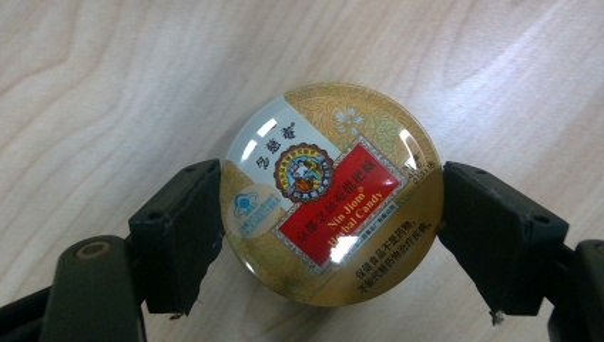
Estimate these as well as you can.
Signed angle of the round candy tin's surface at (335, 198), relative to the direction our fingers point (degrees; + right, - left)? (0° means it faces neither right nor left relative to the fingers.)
0
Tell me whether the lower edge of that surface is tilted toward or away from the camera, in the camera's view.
away from the camera
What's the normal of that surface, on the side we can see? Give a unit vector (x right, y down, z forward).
x=0.01, y=0.08, z=-1.00
